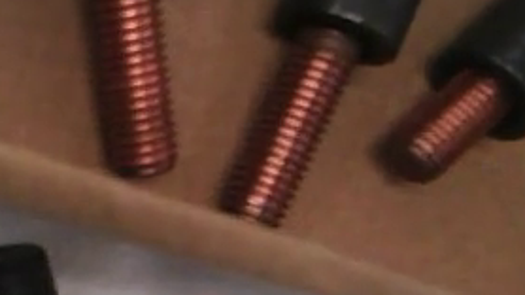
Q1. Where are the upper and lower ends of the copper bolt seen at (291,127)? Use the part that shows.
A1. (337,30) and (247,219)

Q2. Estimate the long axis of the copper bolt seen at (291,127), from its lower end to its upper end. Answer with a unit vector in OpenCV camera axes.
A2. [0.41, -0.91, 0.09]

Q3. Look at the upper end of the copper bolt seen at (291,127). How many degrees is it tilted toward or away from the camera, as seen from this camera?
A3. Away from the camera by 7 deg.

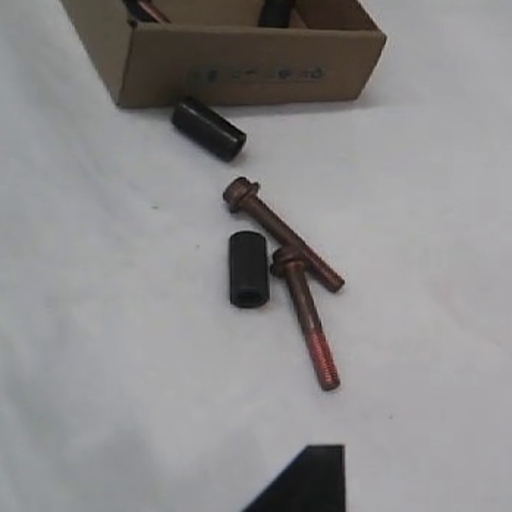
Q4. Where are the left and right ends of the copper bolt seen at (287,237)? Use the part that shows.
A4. (230,184) and (341,287)

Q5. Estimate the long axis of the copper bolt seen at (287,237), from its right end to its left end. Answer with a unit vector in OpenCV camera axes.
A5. [-0.71, -0.68, 0.21]

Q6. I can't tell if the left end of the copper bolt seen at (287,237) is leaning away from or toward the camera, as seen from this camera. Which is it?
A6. Away from the camera.

